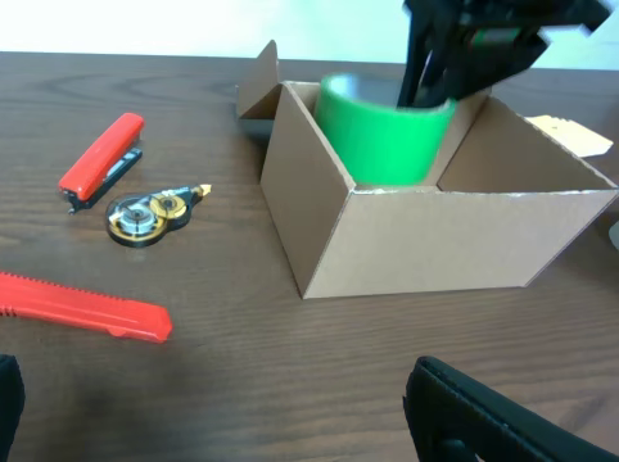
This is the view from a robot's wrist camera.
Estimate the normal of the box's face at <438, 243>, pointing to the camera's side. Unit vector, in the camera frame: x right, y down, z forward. (0.26, 0.72, -0.65)
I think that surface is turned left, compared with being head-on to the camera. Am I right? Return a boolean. False
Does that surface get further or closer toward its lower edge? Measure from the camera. Further
